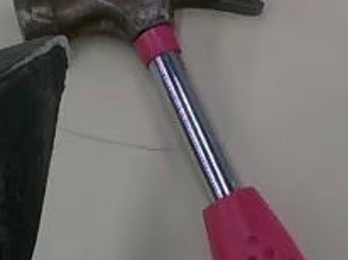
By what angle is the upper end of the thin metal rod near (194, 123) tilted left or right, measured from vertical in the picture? 24° left
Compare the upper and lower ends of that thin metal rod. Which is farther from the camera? Upper
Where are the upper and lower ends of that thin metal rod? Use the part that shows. (163, 53) and (227, 195)
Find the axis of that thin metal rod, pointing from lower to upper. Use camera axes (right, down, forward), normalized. [-0.39, -0.88, 0.29]
